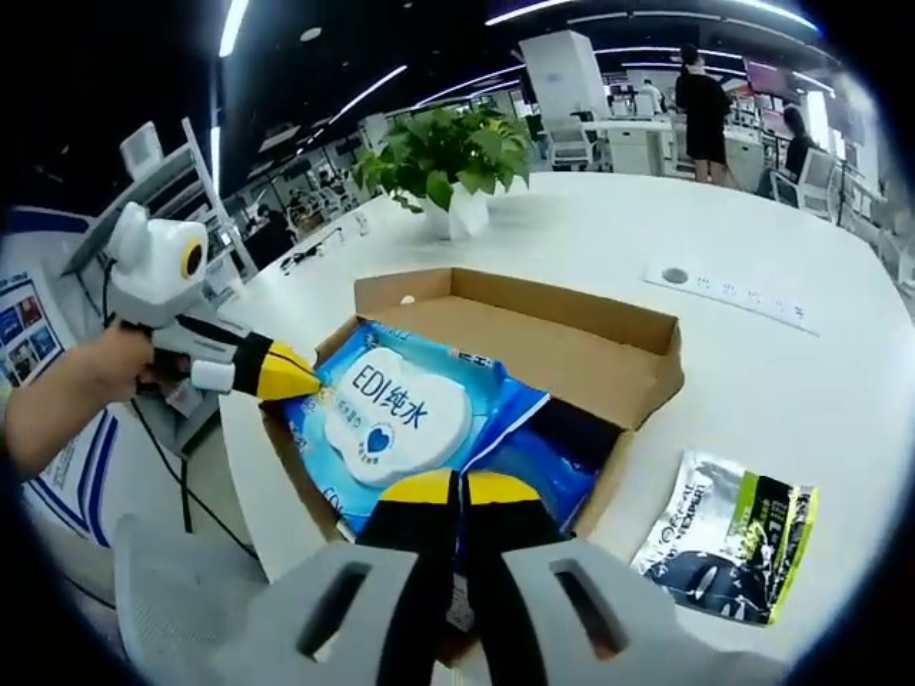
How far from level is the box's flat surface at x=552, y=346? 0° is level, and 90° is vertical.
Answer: 28°
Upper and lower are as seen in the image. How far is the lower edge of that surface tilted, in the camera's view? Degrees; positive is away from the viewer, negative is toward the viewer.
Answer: -70
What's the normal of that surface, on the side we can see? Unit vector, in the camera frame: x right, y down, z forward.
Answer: x=0.04, y=-0.93, z=-0.35
